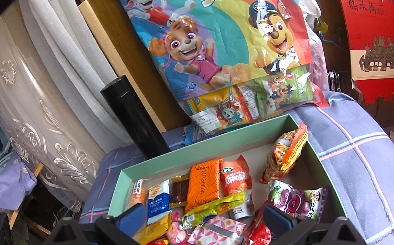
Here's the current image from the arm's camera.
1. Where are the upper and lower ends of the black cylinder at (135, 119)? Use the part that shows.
(112, 80) and (160, 158)
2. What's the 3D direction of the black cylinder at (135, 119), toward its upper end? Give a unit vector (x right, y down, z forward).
[-0.34, -0.81, -0.48]
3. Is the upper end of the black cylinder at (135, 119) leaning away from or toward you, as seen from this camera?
toward me
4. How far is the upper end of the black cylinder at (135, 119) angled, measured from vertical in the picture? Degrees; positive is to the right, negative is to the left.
-32
